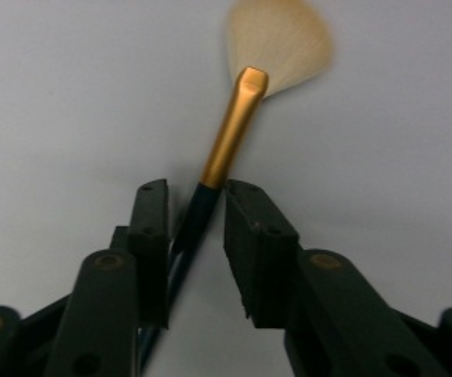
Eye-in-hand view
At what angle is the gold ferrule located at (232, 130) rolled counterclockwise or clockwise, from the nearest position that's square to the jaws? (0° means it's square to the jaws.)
20° CW.

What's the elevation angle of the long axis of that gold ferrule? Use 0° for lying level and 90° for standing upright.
2°.

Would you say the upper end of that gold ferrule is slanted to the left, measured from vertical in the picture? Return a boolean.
False

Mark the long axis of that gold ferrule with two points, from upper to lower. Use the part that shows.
(258, 69) and (208, 186)

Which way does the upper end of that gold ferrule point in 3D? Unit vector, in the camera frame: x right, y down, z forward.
x=0.39, y=-0.90, z=-0.21

